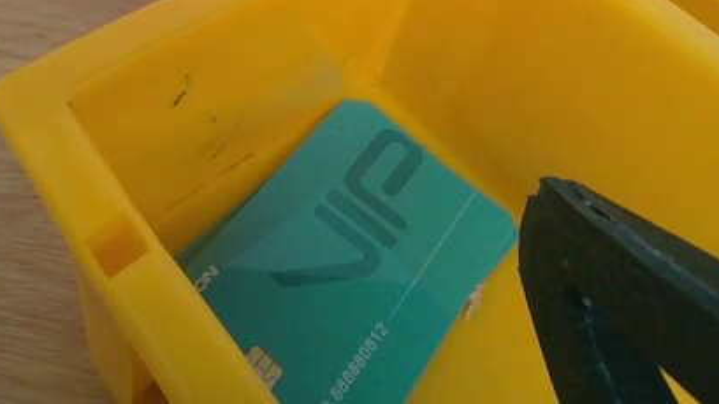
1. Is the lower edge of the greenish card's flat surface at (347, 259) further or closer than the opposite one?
closer
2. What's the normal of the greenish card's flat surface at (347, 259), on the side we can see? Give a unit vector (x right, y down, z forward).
x=0.24, y=-0.42, z=-0.87
